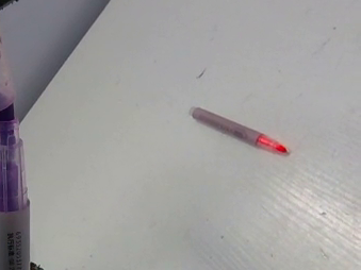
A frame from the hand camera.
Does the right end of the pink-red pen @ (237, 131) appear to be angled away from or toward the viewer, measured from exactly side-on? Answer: Toward the viewer
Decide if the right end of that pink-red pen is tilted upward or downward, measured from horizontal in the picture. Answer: Downward
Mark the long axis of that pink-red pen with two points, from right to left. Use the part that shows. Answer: (288, 152) and (191, 111)
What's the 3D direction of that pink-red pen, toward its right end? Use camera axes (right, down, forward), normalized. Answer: [0.69, 0.37, -0.62]
